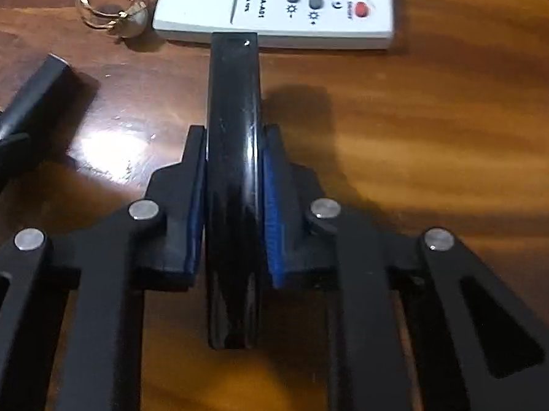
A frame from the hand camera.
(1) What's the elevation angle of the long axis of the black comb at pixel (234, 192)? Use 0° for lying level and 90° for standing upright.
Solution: 4 degrees
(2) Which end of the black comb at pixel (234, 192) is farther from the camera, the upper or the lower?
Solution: upper
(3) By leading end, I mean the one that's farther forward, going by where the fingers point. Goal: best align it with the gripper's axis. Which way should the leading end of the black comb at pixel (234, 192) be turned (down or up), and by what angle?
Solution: turn it 42 degrees down
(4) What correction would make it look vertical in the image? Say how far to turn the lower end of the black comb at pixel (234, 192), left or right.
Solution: turn it 1 degree right
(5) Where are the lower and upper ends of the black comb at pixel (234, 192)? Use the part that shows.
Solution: (231, 349) and (237, 32)
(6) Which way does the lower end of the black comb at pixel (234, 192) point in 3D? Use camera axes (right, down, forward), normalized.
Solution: (0.02, 0.99, -0.14)
